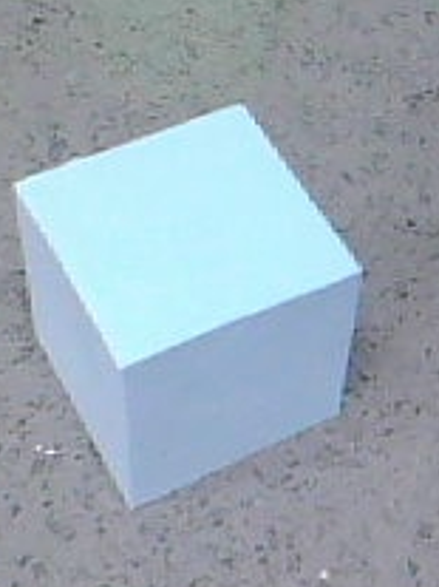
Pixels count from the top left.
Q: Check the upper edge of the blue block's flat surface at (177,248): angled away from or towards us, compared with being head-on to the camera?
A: Away.
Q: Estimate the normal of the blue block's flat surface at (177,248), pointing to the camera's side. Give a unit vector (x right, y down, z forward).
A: (0.01, -0.61, -0.79)
